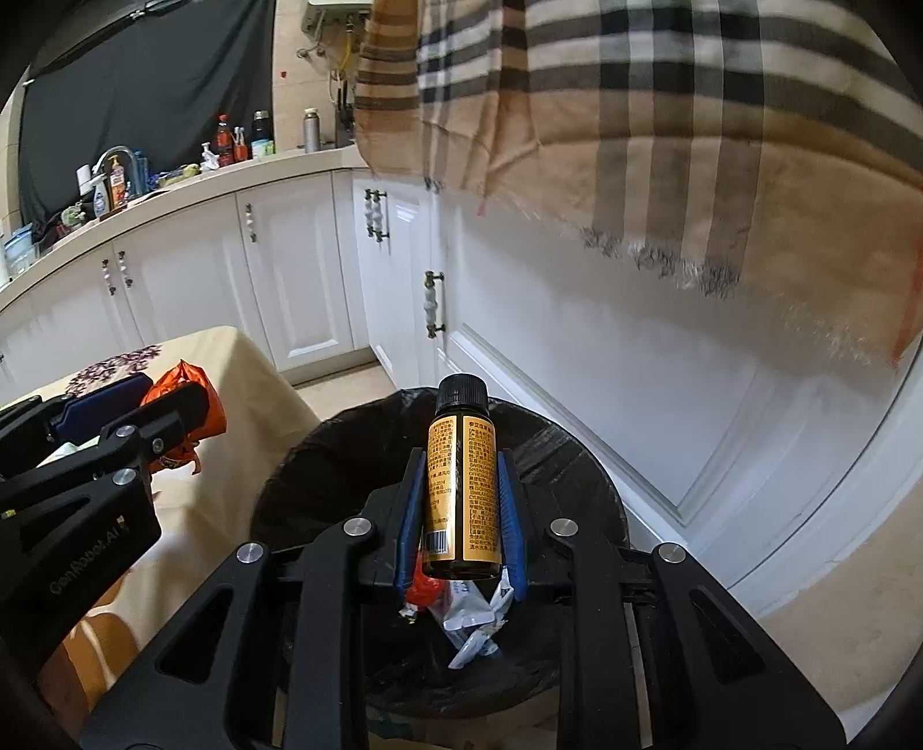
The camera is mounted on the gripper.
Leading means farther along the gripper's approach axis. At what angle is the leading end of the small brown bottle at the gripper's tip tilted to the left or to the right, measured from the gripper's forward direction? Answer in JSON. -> {"direction": "left", "degrees": 1}
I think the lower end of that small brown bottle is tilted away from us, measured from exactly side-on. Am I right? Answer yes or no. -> No
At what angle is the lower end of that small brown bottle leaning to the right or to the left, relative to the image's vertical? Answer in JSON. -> {"direction": "none", "degrees": 0}
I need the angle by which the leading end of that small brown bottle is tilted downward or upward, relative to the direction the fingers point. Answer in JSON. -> {"direction": "up", "degrees": 33}
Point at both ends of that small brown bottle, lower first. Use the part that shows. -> 463,579 and 461,374
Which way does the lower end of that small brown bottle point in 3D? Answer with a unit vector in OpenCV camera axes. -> (0.00, 0.75, -0.66)
